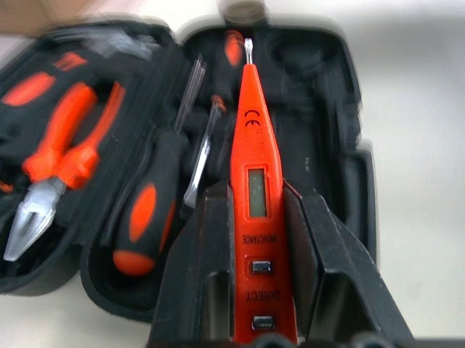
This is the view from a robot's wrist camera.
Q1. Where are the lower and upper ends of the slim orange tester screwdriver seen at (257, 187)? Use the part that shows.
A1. (266, 342) and (247, 38)

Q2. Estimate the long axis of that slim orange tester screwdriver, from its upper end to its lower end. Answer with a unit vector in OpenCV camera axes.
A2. (0.01, 0.88, -0.48)

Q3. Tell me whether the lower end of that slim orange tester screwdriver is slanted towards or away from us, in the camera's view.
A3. towards

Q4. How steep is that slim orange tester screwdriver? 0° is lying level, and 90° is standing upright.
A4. 5°

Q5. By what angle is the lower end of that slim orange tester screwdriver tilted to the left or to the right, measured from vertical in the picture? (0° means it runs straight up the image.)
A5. right by 4°

